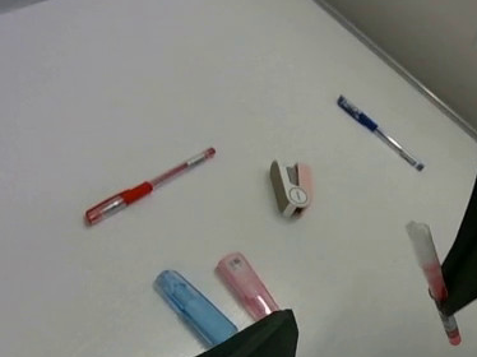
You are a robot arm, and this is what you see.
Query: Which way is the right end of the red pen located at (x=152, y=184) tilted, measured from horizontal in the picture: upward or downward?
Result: Upward.
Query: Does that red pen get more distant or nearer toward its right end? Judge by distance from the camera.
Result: More distant.
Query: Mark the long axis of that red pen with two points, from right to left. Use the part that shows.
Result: (x=215, y=150) and (x=84, y=220)
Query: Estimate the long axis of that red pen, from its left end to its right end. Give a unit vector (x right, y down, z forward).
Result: (0.66, -0.43, 0.61)
